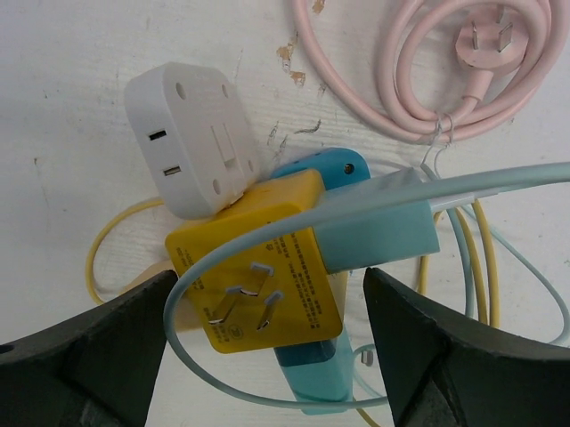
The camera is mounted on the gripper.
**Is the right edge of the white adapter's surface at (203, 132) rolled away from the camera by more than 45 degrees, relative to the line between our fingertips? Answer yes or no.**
yes

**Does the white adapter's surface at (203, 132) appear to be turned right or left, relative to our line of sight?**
right

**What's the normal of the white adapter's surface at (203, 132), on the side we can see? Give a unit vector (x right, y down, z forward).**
x=0.93, y=-0.24, z=-0.28

